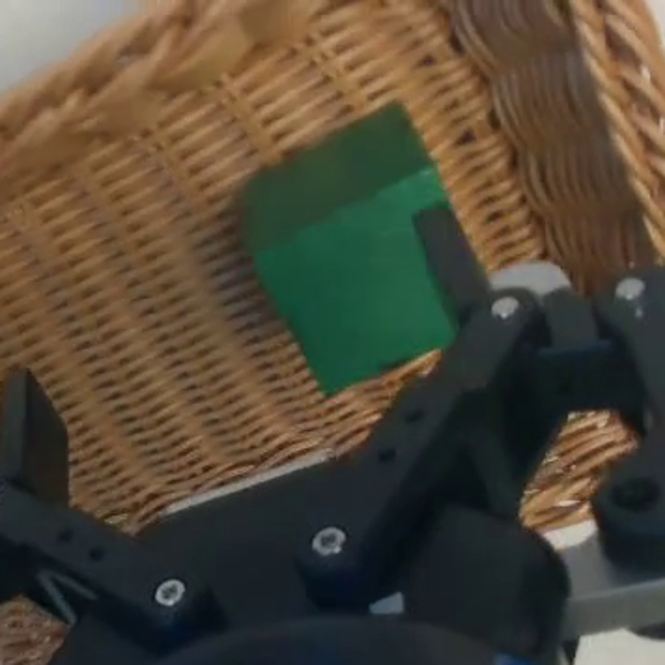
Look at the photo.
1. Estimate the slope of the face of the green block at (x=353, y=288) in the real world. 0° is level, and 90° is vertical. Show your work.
Normal (right, down, forward): [-0.05, 0.48, -0.88]
Up: [0.08, 0.48, -0.87]
Result: 7°
